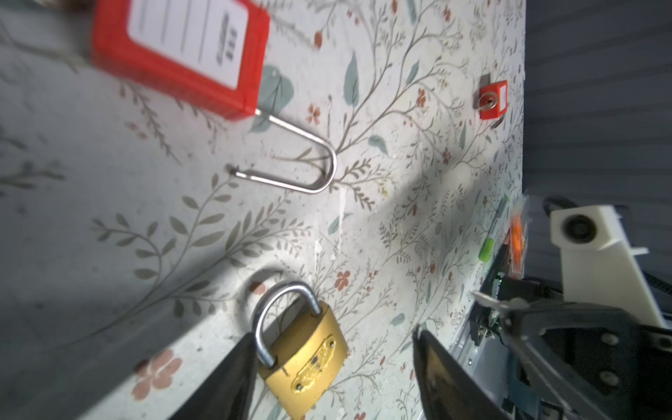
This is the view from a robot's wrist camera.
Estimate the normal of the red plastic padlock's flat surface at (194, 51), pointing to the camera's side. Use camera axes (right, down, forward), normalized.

(0.70, 0.11, -0.71)

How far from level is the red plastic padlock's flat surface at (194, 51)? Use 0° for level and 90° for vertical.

2 degrees

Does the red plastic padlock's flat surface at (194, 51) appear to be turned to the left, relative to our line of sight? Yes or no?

No

